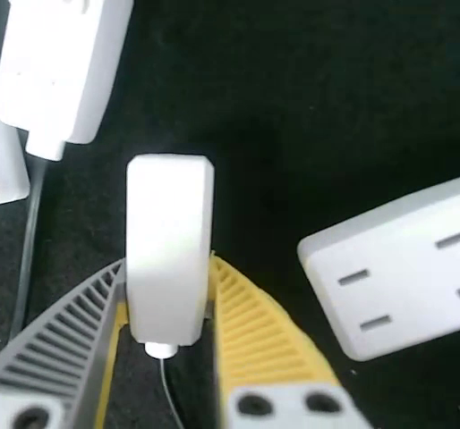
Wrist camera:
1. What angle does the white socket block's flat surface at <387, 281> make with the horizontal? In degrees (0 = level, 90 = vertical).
2°.
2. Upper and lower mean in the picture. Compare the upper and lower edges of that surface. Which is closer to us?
Upper.
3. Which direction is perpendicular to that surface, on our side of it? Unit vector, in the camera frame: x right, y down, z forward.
x=-0.15, y=0.11, z=-0.98
